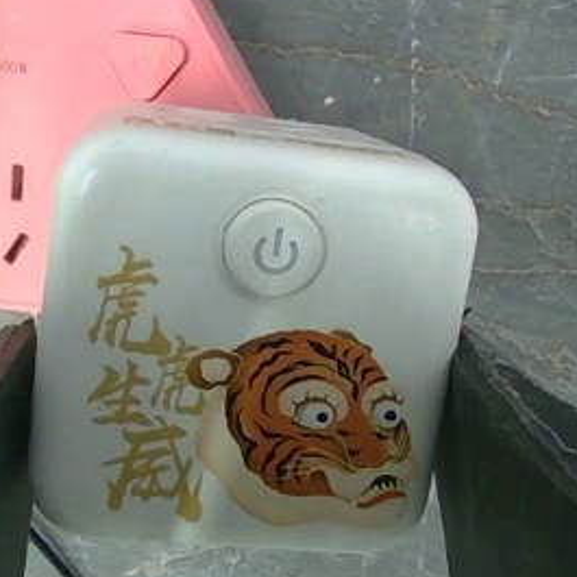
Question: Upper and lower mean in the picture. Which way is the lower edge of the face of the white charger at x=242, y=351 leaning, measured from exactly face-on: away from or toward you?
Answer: away

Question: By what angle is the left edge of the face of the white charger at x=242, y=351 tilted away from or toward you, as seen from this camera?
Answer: 3 degrees toward

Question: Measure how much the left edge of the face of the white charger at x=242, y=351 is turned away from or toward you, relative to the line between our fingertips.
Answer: 3 degrees toward

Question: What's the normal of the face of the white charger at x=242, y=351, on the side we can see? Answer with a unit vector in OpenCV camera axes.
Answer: [0.10, 0.15, -0.98]

